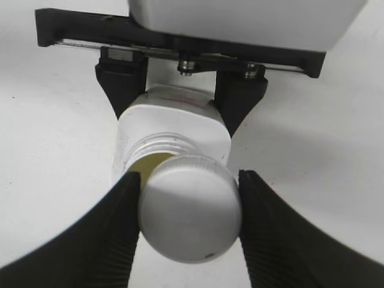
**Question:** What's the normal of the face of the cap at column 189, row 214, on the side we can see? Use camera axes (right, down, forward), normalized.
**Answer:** x=-0.05, y=0.13, z=-0.99

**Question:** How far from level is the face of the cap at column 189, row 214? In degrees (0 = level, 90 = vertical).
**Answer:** 6 deg

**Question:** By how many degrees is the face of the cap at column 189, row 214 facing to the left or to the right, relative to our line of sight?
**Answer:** 4 deg left

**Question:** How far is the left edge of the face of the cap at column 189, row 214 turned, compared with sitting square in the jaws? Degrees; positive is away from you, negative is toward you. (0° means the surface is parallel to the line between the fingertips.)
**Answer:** 4

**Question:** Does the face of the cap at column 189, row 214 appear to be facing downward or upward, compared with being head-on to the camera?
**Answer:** down

